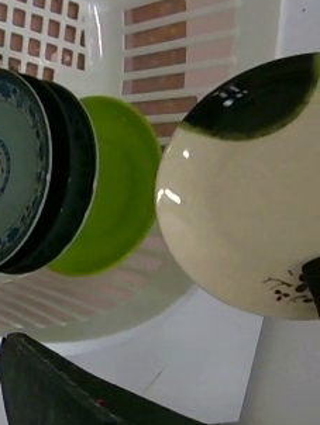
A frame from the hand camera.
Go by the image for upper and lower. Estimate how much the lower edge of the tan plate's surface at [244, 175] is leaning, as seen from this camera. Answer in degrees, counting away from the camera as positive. 3
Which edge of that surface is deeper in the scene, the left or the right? the left edge
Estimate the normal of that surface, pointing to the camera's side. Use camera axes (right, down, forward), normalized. x=-0.27, y=0.10, z=-0.96
